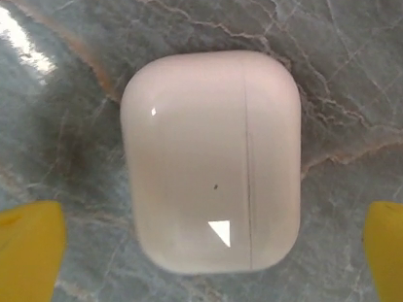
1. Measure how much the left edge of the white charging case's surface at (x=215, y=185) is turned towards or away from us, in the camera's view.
0 deg.
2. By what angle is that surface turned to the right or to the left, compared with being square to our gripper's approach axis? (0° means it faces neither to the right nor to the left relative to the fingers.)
0 deg.
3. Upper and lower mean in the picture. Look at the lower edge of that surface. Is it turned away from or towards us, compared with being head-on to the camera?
Away from us.
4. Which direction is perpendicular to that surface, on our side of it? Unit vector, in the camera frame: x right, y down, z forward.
(-0.03, 0.40, -0.91)
